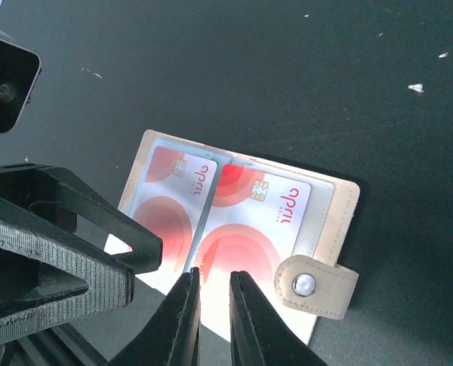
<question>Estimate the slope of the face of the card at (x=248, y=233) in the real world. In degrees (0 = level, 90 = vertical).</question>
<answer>3 degrees</answer>
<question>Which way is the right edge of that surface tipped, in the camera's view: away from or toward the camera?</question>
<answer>toward</answer>
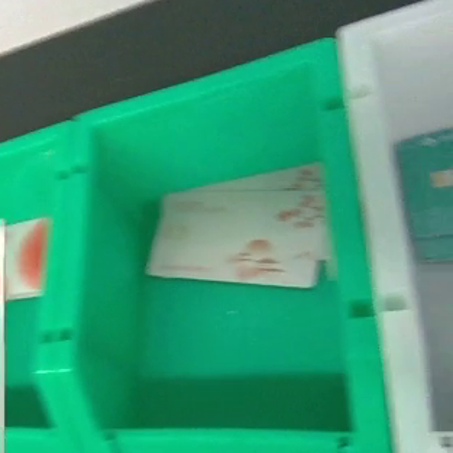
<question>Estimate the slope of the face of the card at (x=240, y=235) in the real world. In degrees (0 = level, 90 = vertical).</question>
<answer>1 degree</answer>
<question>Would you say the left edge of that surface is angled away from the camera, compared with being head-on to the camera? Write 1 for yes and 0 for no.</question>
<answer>1</answer>
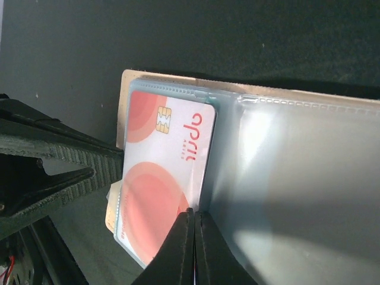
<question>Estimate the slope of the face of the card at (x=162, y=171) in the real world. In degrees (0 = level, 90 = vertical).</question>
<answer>3 degrees</answer>
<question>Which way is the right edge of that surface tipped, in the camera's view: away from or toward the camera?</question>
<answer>toward</answer>
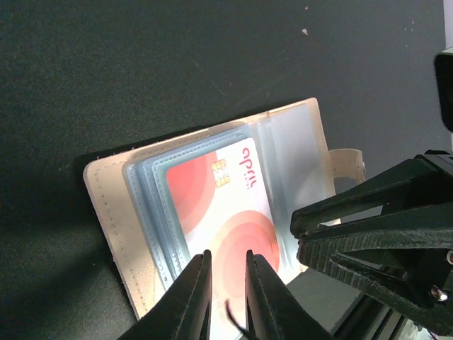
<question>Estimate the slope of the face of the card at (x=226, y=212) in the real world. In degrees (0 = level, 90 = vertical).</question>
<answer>2 degrees</answer>
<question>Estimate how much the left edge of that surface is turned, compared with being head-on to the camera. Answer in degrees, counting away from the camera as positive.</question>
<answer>-43</answer>
